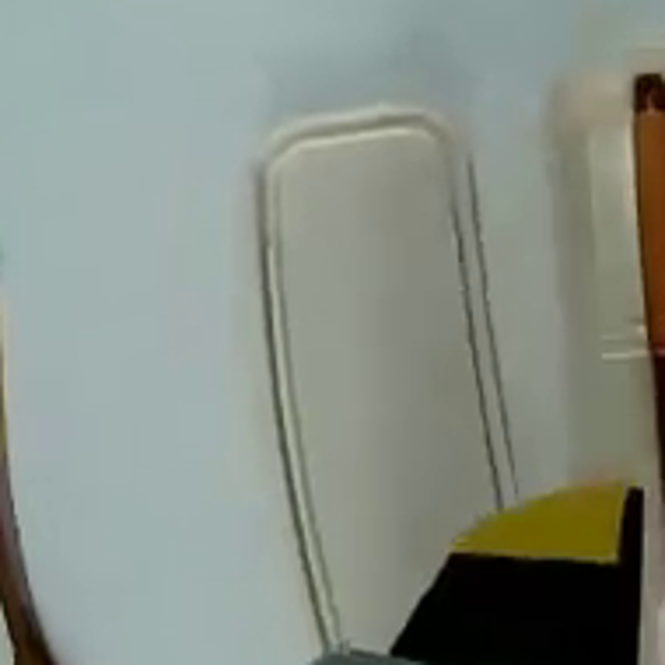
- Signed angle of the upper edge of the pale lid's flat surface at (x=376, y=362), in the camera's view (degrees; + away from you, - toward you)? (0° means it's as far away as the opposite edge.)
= 1
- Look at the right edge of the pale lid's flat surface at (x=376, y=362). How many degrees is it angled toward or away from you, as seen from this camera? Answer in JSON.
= {"direction": "toward", "degrees": 18}
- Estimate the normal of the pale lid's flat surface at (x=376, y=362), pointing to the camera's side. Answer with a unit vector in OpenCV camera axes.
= x=-0.36, y=-0.06, z=-0.93
